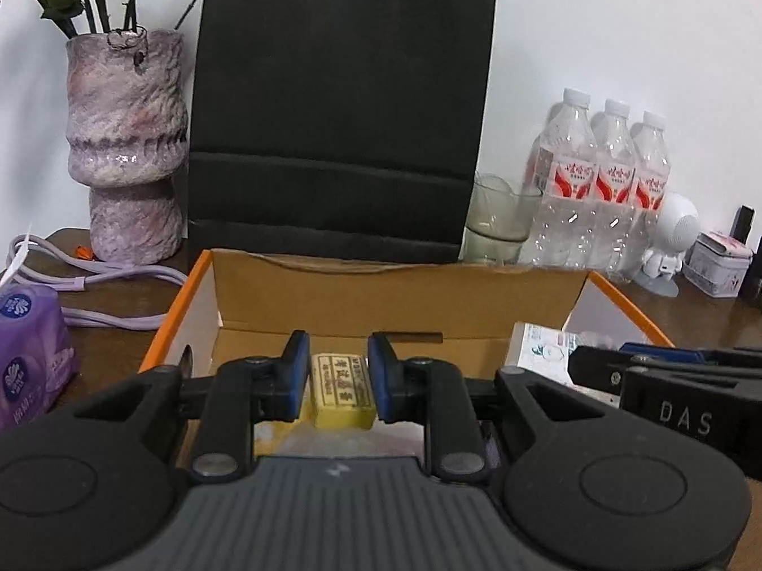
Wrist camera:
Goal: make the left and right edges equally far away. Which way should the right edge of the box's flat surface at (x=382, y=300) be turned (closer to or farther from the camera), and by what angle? turn it 9° closer to the camera
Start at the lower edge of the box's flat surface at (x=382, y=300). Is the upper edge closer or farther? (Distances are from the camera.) closer
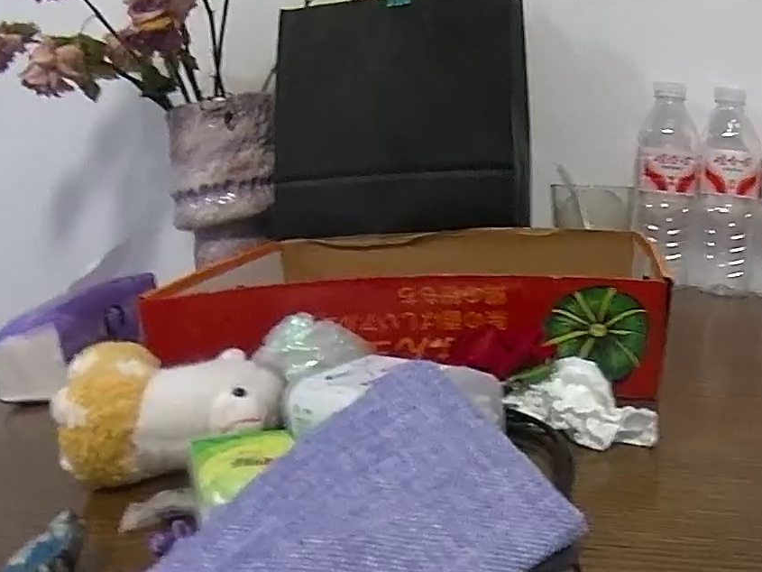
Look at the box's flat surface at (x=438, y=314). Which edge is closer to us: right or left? right
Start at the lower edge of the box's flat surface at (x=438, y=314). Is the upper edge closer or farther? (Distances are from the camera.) closer
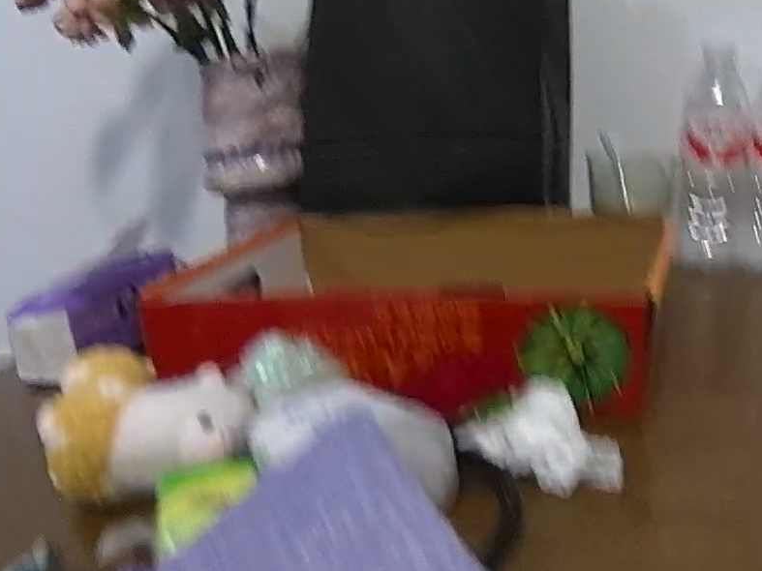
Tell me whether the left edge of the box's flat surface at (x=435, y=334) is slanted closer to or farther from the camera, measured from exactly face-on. farther
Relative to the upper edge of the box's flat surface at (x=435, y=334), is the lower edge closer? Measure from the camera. nope
